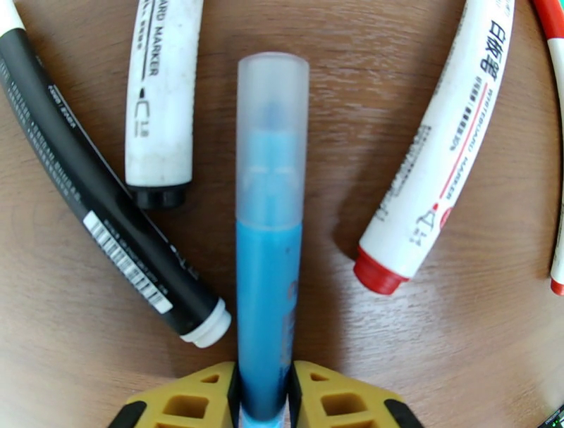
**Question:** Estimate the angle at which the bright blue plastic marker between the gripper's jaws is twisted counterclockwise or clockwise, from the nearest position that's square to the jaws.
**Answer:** 1 degree clockwise.

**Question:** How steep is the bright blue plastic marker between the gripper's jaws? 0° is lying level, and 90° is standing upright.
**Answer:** 1 degree.

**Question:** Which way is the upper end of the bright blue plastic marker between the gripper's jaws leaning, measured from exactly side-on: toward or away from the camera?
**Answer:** Toward the camera.

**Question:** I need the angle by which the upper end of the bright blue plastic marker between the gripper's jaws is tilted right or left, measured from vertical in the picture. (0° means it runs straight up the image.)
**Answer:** 2 degrees right.

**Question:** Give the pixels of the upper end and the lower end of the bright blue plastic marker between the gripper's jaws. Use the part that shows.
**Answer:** <274, 52> and <261, 427>

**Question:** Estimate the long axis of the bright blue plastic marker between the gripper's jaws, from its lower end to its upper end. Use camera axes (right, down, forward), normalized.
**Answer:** x=0.04, y=-0.97, z=-0.25

